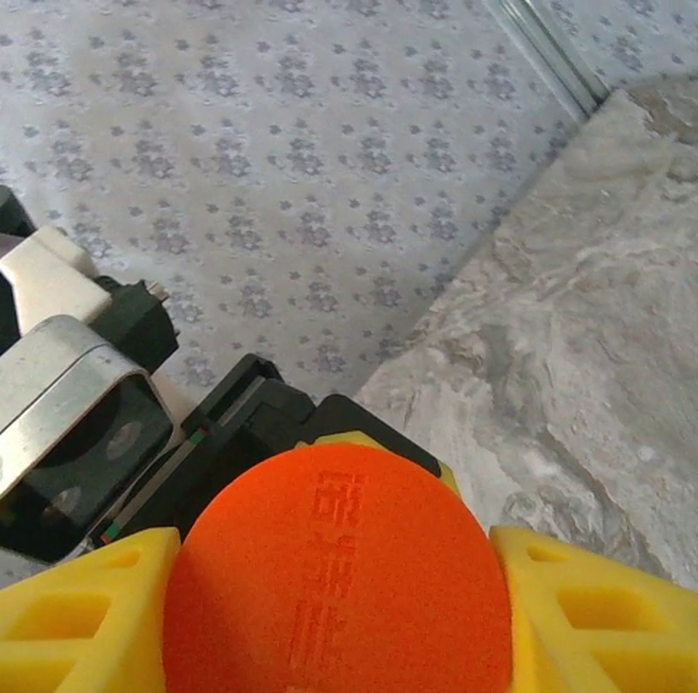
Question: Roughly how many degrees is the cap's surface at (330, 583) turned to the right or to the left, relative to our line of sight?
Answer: left by 3 degrees

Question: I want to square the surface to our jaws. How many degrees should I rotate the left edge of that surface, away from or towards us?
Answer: turn it towards us by 2 degrees

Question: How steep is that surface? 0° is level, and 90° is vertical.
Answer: 48 degrees

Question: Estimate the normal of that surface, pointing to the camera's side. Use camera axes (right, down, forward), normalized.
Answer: x=-0.02, y=-0.51, z=-0.86

